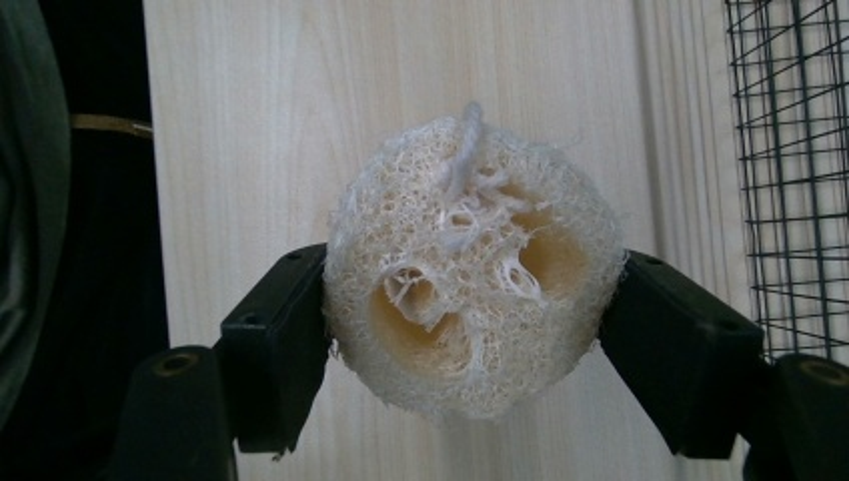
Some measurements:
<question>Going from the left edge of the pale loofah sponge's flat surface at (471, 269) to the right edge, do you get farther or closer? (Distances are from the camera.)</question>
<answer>Farther</answer>
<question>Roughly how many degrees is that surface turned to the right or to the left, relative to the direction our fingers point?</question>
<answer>6° right</answer>
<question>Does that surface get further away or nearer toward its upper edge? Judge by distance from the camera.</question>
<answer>Nearer</answer>
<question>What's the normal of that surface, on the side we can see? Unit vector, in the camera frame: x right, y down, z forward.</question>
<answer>[0.12, 0.12, -0.99]</answer>
